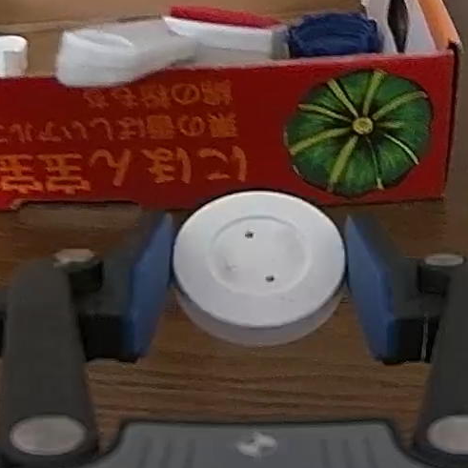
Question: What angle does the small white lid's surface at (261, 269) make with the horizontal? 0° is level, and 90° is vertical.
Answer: 15°

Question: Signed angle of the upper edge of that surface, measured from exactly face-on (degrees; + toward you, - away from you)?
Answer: -34

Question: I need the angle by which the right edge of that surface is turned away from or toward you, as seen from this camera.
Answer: 4° toward me

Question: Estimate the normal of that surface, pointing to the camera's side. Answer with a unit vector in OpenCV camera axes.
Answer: x=-0.08, y=-0.60, z=-0.80

